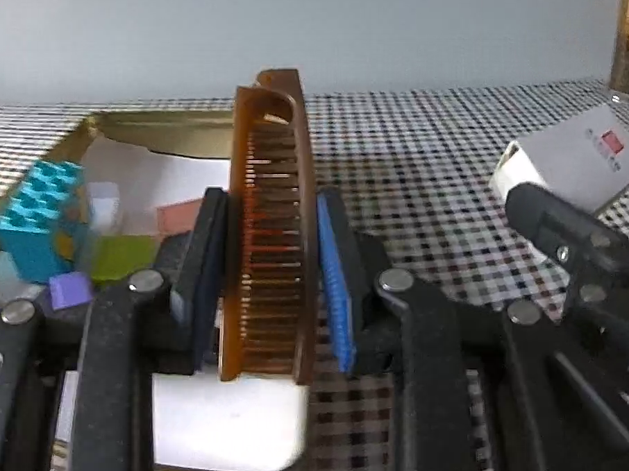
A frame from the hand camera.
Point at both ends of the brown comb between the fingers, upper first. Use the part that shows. column 276, row 69 and column 264, row 383
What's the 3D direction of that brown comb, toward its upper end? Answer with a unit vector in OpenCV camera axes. (-0.01, -0.97, 0.25)
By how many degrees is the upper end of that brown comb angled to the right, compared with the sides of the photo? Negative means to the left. 2
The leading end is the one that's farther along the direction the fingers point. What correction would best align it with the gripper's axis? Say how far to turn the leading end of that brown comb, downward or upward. Turn it 41° downward.
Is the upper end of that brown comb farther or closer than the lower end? Farther.
